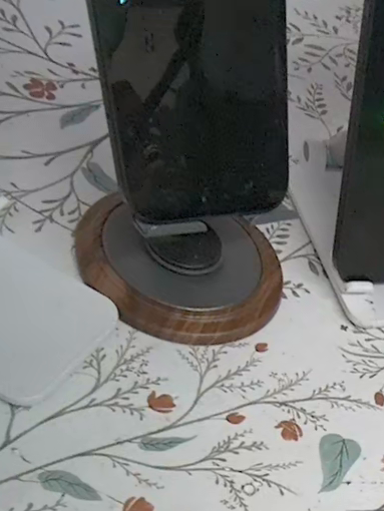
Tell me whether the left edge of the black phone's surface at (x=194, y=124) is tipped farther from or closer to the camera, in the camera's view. Closer to the camera
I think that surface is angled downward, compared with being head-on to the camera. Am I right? Yes
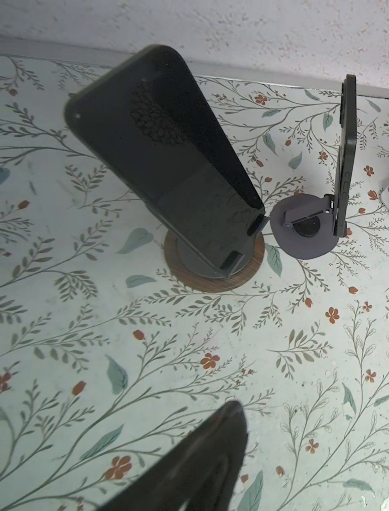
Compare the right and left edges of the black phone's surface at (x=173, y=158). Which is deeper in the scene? The right edge
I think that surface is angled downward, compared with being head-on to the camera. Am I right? Yes
